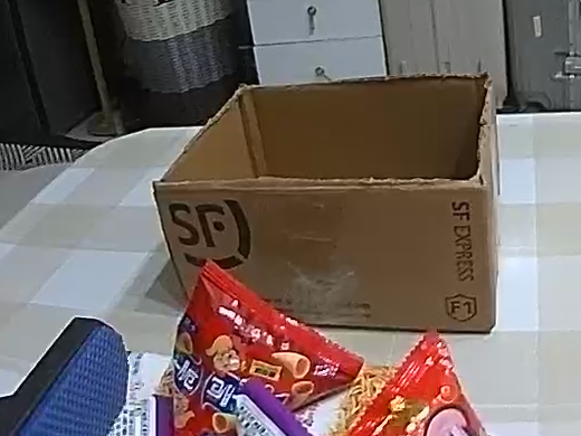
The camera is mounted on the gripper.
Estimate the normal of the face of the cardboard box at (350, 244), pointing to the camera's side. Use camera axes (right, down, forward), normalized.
x=-0.33, y=0.52, z=-0.79

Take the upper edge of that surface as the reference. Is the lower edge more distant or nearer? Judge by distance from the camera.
more distant

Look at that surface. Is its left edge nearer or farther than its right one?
farther

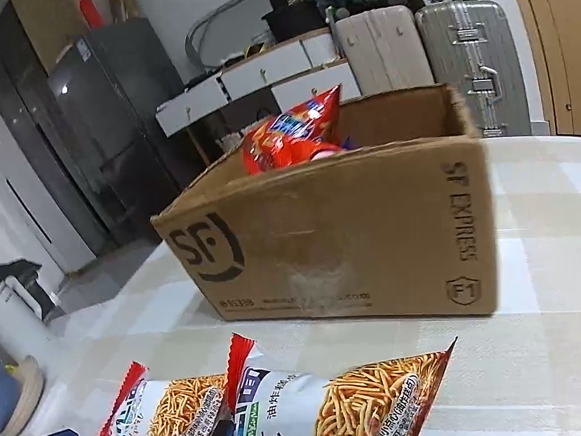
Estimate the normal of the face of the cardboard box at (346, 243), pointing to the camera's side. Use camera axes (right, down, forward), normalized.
x=-0.35, y=0.53, z=-0.77

